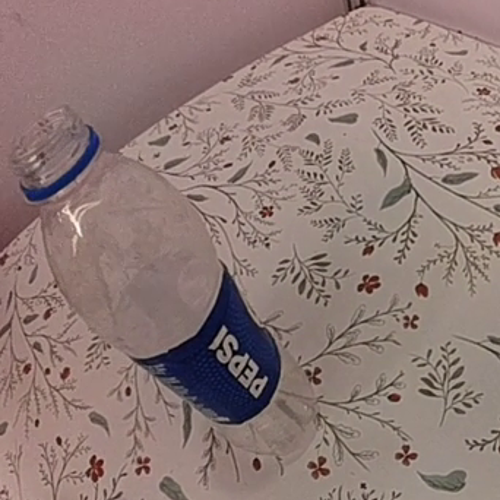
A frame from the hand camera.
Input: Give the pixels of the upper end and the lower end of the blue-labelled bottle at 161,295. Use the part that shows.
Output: 34,124 and 307,447
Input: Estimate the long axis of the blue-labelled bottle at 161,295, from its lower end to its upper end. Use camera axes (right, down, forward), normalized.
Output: [-0.42, -0.67, -0.61]
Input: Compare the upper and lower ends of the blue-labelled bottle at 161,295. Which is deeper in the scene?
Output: The lower end
